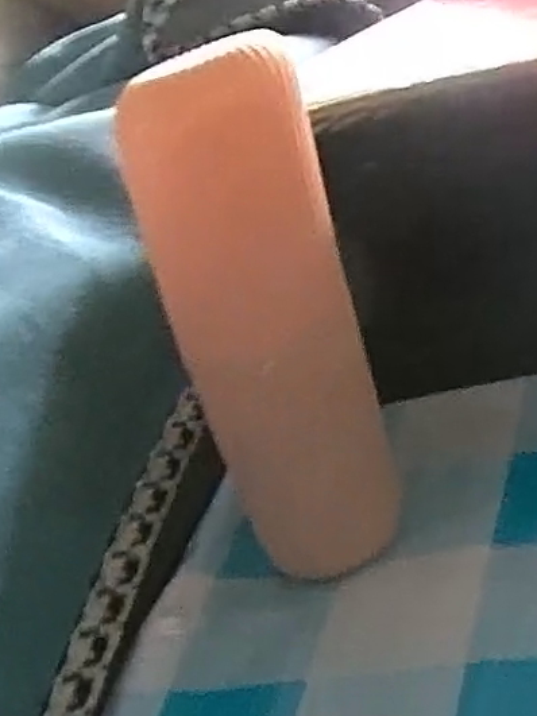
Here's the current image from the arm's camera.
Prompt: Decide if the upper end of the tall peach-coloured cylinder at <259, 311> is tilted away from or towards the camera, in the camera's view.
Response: Towards

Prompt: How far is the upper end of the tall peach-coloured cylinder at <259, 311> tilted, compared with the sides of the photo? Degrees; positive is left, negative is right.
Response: 17

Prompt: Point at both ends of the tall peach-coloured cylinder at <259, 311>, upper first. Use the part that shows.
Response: <192, 51> and <351, 569>

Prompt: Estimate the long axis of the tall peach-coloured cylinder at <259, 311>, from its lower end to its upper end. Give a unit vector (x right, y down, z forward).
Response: x=-0.33, y=-0.86, z=-0.39

